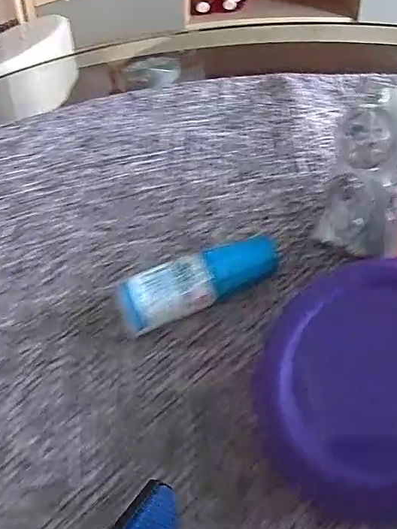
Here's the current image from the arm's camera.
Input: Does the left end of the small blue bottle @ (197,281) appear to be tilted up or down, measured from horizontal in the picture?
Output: Down
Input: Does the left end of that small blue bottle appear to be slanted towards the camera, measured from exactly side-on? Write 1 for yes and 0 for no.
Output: 1
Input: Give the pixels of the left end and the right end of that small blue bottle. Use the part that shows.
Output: (120,313) and (276,251)
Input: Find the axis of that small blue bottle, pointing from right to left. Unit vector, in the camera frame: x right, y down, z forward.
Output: [-0.91, 0.33, -0.26]
